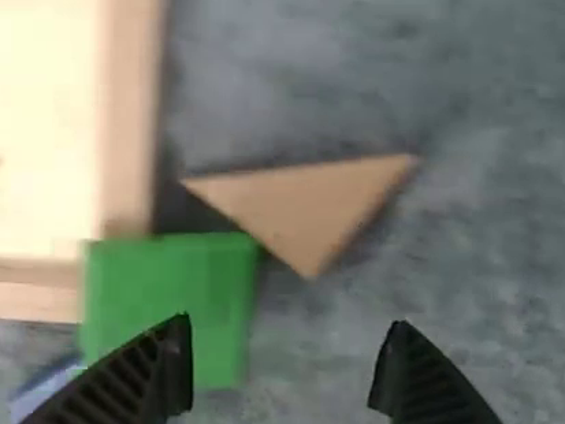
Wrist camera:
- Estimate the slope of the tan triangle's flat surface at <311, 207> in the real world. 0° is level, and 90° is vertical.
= 1°
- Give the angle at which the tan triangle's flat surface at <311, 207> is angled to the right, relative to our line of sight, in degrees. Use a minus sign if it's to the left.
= 7
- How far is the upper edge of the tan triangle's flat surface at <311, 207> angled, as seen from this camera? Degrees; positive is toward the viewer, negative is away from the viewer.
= 19
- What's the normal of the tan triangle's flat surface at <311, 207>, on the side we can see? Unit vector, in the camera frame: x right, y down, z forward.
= x=0.08, y=0.33, z=-0.94
